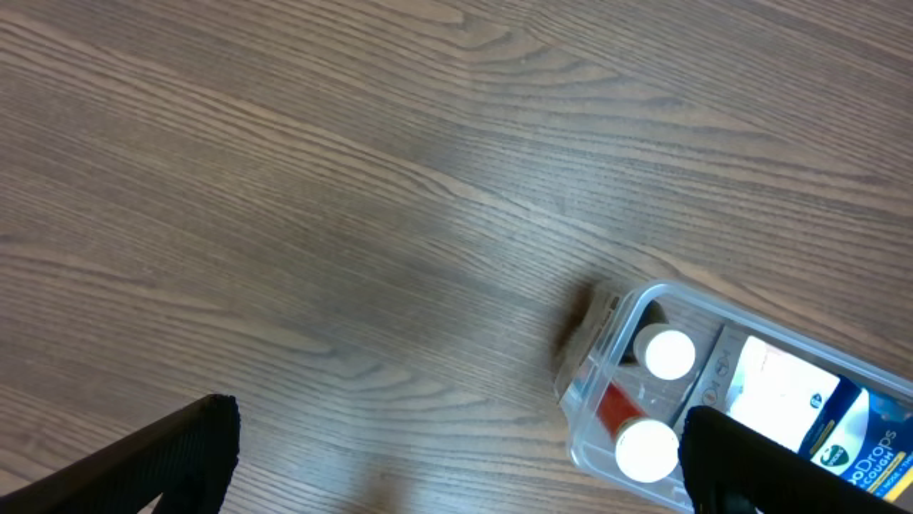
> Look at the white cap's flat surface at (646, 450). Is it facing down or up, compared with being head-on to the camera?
Down
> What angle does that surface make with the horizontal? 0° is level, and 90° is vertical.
6 degrees
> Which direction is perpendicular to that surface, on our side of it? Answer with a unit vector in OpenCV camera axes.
[-0.08, 0.10, -0.99]
